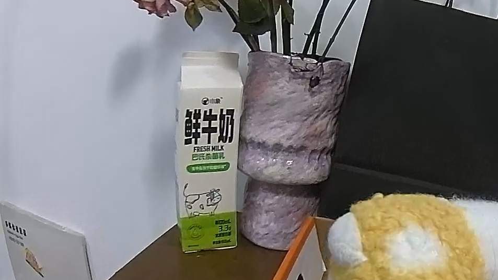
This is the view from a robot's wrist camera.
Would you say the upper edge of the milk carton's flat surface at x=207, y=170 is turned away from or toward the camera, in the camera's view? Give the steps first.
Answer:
Normal (right, down, forward): [0.23, 0.23, -0.95]
Result: Toward
